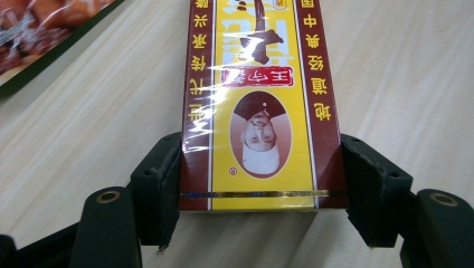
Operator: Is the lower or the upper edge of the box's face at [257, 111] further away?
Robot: the upper edge
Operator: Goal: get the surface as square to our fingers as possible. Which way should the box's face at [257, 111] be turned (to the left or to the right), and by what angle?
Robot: turn it to the right by 1°
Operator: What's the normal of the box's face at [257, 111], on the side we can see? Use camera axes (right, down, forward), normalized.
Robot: (-0.01, -0.34, -0.94)
